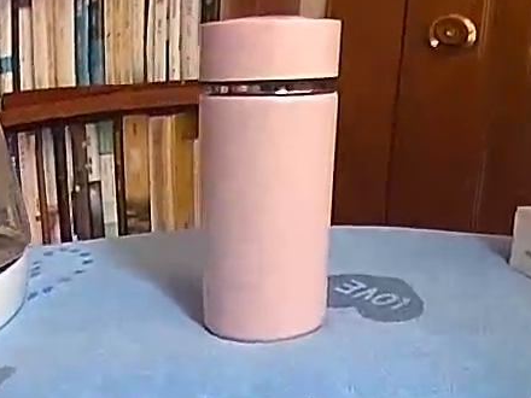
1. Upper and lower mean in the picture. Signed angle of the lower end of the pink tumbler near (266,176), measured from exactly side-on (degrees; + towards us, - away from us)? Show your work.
Ends: lower (272,340); upper (265,16)
Axis, upper to lower (right, down, forward): [0.05, 0.98, 0.21]
Result: -11
